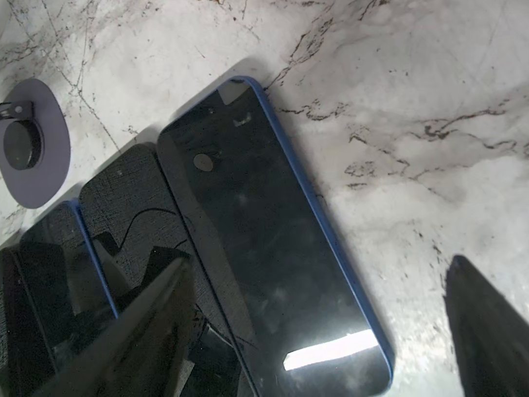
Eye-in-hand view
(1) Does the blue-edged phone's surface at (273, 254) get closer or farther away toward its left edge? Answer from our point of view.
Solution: Farther away.
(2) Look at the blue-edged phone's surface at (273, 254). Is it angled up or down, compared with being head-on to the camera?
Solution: Down.
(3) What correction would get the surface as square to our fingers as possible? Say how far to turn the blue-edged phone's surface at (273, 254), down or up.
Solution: Turn it 25 degrees down.
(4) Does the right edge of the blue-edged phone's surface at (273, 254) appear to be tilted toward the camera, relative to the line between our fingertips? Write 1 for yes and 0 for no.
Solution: 1
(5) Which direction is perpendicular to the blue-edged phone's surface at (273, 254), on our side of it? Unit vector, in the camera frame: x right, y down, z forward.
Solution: (-0.49, 0.28, -0.82)
